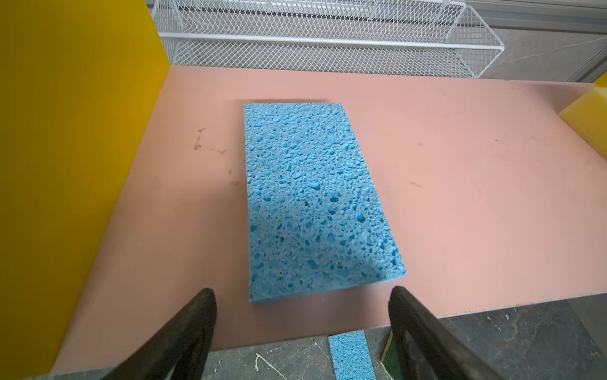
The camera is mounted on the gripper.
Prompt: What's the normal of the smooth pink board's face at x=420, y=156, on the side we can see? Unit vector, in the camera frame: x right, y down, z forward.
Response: x=0.11, y=-0.52, z=-0.85

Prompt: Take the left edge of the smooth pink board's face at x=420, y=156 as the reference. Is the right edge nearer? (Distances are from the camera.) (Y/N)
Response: N

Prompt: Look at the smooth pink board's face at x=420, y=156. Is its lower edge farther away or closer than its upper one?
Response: closer

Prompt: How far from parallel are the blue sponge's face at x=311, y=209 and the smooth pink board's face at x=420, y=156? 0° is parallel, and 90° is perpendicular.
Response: 0 degrees

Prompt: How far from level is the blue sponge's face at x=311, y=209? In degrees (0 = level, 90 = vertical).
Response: 0 degrees

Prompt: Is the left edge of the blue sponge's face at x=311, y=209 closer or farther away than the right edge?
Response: closer

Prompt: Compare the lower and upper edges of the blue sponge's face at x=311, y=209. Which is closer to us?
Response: the lower edge

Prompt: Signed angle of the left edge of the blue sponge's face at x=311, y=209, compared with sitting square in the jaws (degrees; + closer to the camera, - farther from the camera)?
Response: 6

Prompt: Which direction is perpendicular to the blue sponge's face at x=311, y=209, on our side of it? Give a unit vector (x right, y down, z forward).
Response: x=0.11, y=-0.51, z=-0.85

